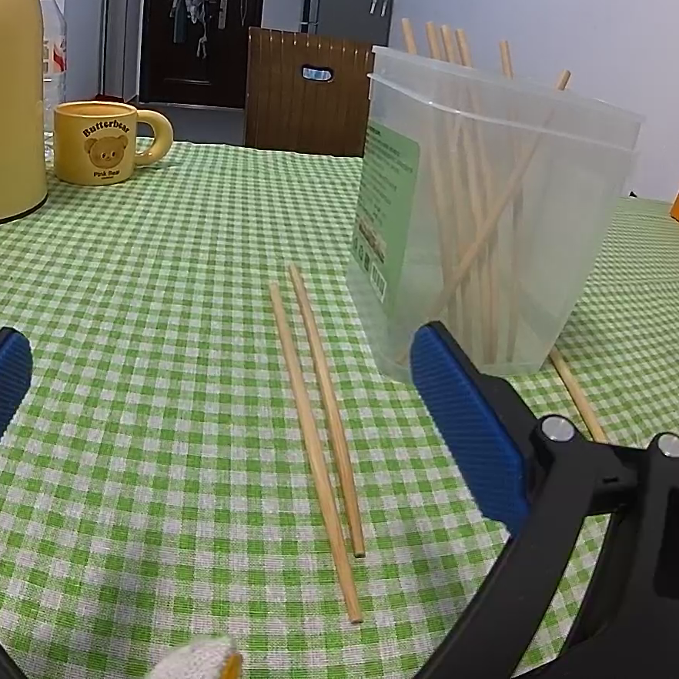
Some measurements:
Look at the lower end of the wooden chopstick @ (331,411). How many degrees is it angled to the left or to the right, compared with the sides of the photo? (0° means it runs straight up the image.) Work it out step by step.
Ends: lower (362,556); upper (295,263)
Result: to the right by 13°

